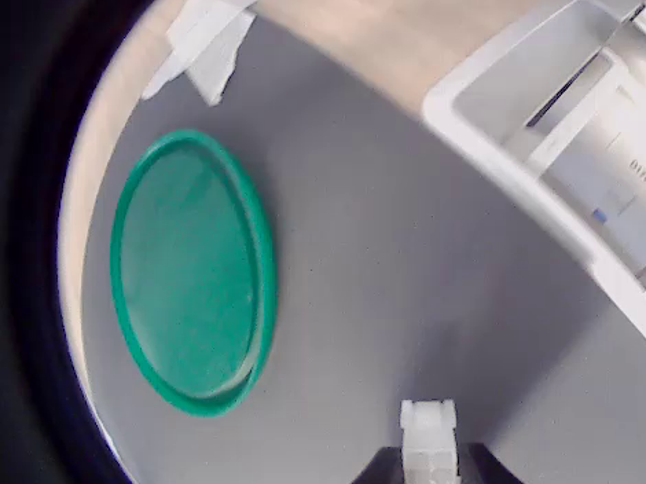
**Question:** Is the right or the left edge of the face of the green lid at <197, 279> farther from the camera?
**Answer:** left

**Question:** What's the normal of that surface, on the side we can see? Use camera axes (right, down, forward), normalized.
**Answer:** (-0.31, -0.03, -0.95)

